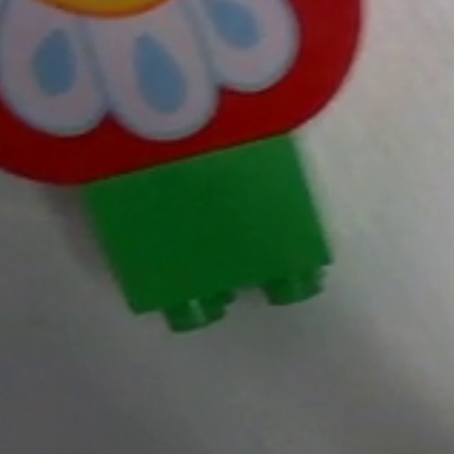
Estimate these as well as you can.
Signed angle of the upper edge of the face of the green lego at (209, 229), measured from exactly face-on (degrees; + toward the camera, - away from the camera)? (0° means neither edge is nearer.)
6

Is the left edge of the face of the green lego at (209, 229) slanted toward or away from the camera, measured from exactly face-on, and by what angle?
away by 6 deg

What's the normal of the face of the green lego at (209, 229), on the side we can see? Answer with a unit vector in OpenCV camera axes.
[-0.09, 0.10, -0.99]

